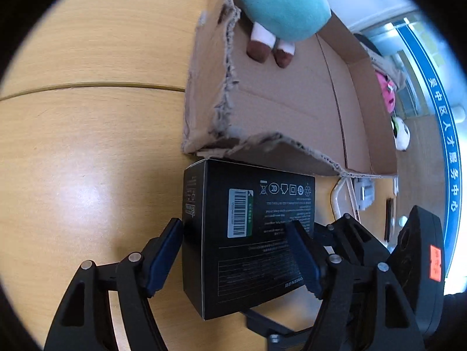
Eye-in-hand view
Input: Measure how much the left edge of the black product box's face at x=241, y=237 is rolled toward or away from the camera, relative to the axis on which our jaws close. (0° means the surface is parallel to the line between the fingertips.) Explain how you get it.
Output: Normal (right, down, forward): (0.49, -0.11, -0.86)
Line between the fingertips: (1.00, 0.01, 0.02)
Result: toward by 29 degrees
